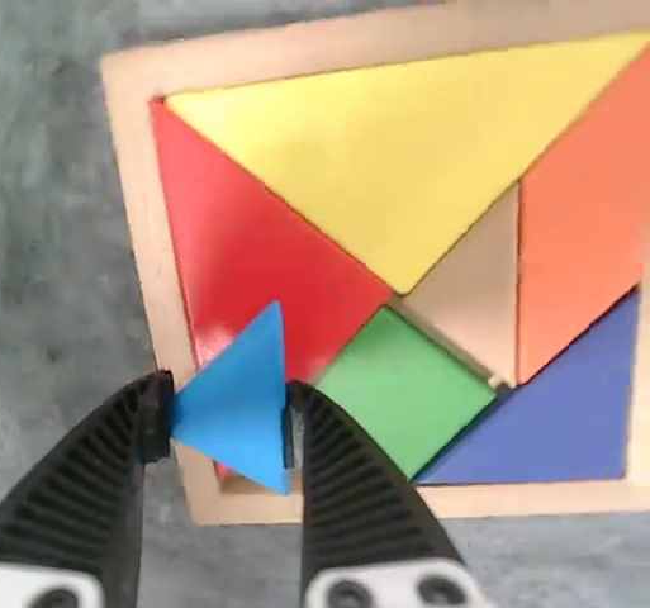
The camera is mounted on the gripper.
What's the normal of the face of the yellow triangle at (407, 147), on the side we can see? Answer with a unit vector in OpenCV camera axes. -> (-0.02, 0.30, -0.95)
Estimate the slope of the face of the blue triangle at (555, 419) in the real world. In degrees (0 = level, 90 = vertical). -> 2 degrees
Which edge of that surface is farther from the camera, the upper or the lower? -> the lower edge
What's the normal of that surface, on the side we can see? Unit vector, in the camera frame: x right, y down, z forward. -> (0.00, 0.30, -0.95)
